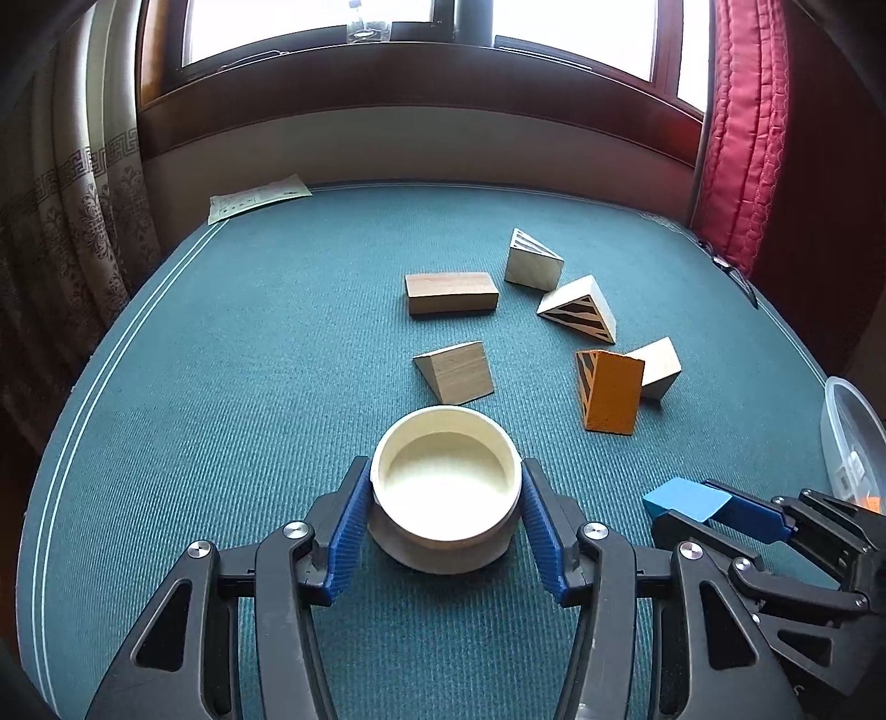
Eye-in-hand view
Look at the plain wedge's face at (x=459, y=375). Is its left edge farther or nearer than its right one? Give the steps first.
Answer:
Normal (right, down, forward): [0.36, -0.06, -0.93]
Result: Nearer
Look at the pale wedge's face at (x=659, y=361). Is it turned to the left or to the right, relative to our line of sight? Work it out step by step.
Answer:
Normal (right, down, forward): [-0.62, -0.60, -0.50]
Result: Left
